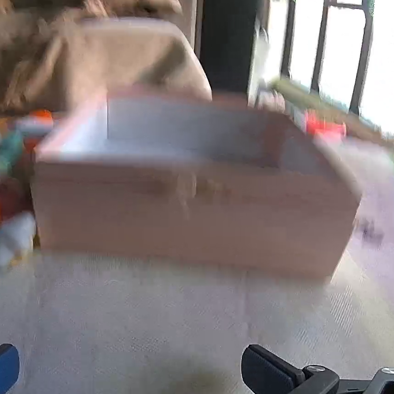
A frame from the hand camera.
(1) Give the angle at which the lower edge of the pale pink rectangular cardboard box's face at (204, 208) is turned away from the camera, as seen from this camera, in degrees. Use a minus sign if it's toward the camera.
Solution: 30
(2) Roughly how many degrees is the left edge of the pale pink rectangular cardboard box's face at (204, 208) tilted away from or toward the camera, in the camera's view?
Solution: toward by 1°
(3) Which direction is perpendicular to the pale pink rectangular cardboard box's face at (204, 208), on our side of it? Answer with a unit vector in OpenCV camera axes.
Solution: (0.00, 0.47, -0.88)
